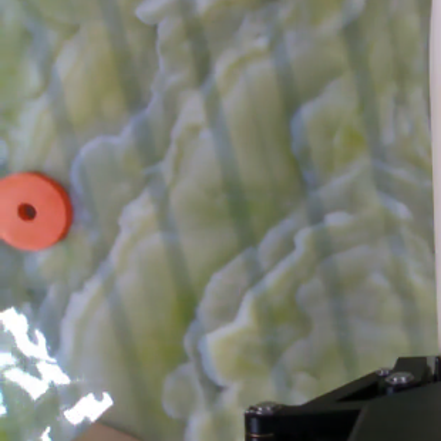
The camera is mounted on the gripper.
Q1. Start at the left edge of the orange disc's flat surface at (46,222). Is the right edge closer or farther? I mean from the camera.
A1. closer

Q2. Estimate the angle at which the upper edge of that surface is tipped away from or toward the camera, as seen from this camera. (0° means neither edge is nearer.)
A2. 14° toward the camera

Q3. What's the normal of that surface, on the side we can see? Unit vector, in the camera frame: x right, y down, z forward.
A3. x=-0.32, y=0.21, z=-0.92

